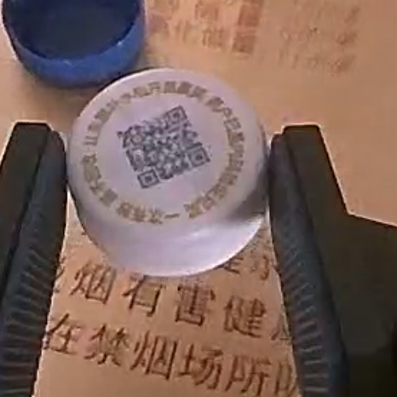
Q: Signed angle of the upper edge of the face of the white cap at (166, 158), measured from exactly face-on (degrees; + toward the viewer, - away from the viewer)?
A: -28
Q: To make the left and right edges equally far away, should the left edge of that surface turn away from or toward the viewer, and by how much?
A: Turn it toward the viewer by 2°
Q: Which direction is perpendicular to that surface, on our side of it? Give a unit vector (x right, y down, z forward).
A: (-0.01, -0.43, -0.90)
